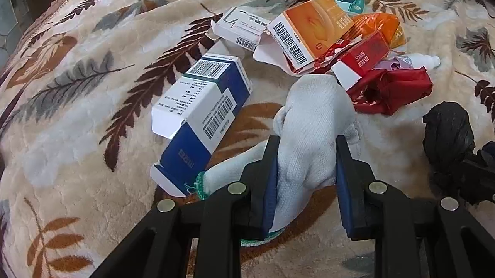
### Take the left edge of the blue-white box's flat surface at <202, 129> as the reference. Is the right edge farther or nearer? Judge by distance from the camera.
farther

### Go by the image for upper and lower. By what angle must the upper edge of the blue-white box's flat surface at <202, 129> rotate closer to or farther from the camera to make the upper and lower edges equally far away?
turn it farther from the camera by 2 degrees

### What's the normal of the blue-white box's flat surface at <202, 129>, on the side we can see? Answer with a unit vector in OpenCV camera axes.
[0.82, 0.02, -0.58]

